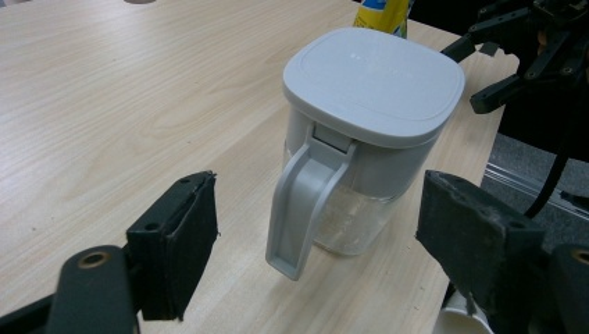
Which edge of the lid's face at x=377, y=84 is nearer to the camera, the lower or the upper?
Lower.
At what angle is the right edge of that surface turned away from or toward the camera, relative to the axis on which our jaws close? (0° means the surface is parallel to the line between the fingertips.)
Away by 6°.
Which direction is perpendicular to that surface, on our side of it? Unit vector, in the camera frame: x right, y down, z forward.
x=0.10, y=-0.64, z=-0.76
